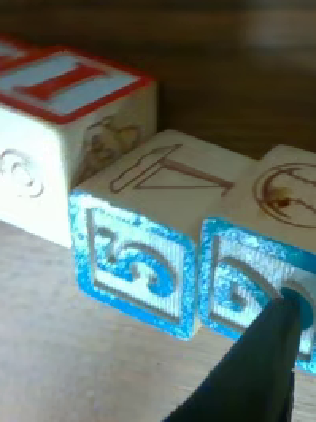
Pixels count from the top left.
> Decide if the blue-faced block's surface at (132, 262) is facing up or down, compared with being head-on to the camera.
Down
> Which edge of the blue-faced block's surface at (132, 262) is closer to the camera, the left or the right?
The right edge
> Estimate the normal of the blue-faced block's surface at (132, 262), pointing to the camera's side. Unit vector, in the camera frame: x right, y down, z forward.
[-0.59, 0.49, -0.64]
